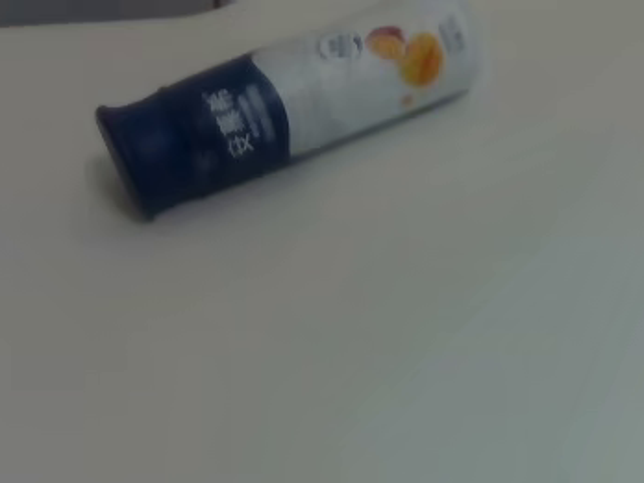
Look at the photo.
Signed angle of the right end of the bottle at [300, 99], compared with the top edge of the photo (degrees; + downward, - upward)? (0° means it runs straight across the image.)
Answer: -22
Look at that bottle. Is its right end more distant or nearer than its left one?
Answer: More distant.
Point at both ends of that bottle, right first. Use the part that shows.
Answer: [475, 28] and [118, 172]
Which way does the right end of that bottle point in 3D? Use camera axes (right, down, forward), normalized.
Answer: (0.89, -0.41, 0.18)
